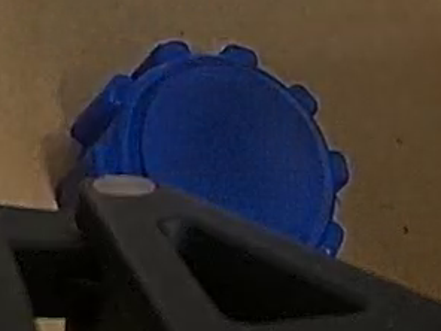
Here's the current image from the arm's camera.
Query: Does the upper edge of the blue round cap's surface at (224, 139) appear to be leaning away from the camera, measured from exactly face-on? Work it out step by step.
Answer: Normal (right, down, forward): [0.41, -0.45, -0.80]
Result: Yes.
